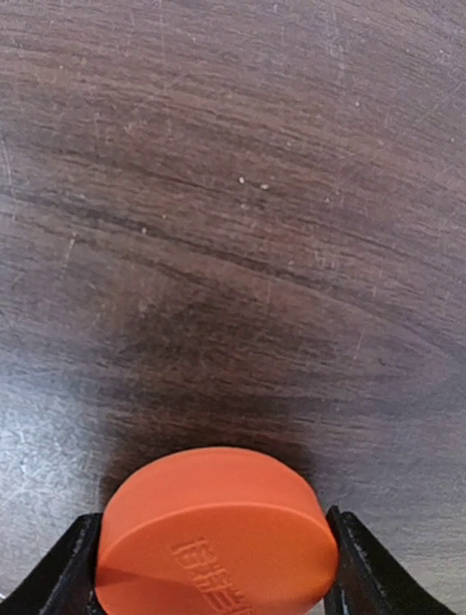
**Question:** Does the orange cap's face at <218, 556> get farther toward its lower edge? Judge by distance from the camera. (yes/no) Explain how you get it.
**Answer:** Normal (right, down, forward): [0.13, 0.17, -0.98]
Result: Yes

